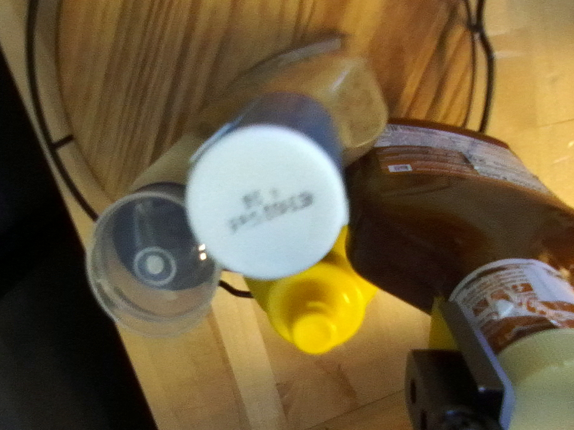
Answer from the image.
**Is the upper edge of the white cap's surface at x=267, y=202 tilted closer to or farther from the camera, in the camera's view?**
Closer to the camera

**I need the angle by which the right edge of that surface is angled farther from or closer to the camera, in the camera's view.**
4° closer to the camera

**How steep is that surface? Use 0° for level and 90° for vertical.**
1°

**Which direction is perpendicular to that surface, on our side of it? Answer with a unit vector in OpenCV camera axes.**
(-0.05, 0.31, -0.95)

